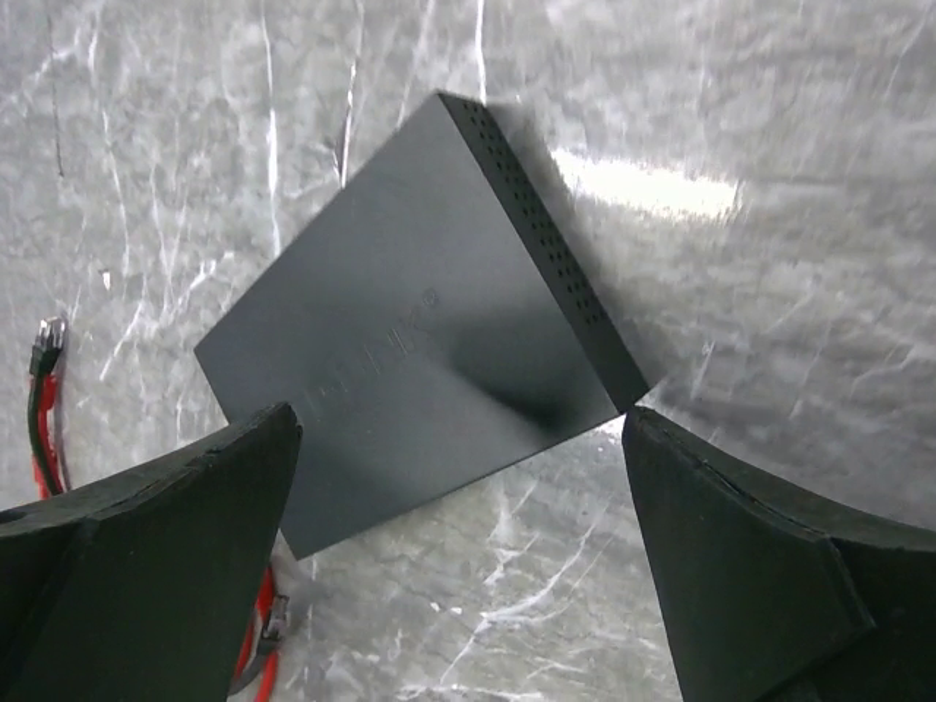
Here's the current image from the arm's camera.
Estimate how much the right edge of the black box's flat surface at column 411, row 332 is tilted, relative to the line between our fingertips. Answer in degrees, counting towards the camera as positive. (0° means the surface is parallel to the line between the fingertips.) 32
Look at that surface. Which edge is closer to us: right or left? right
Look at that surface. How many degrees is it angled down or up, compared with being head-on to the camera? down by 13°
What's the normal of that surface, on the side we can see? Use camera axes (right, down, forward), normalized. (-0.56, 0.20, -0.80)
